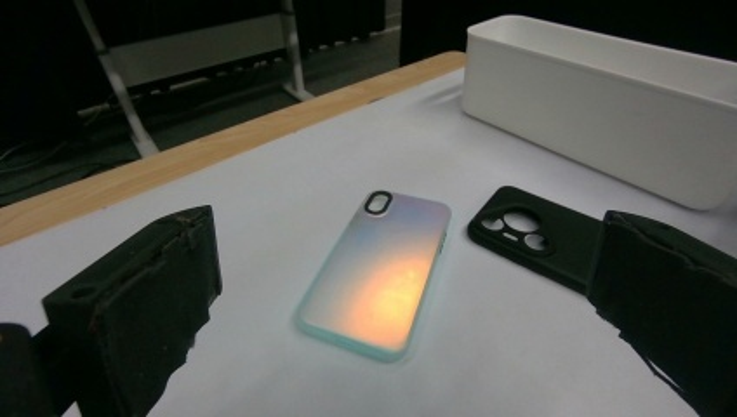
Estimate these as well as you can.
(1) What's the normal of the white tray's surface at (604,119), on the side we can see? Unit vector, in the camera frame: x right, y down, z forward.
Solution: [-0.74, 0.49, -0.46]
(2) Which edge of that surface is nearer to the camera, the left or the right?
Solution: Right.
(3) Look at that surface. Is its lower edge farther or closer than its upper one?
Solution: Farther.
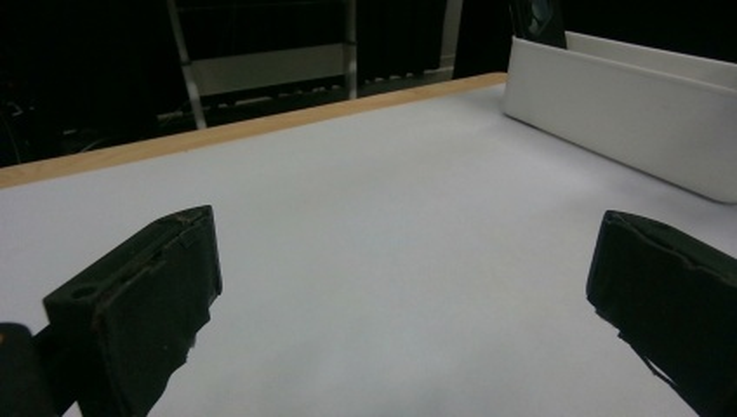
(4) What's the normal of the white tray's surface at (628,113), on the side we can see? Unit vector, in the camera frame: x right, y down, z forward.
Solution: [-0.83, 0.35, -0.43]
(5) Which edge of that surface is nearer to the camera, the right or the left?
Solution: Right.
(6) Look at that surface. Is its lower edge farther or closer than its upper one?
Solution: Farther.
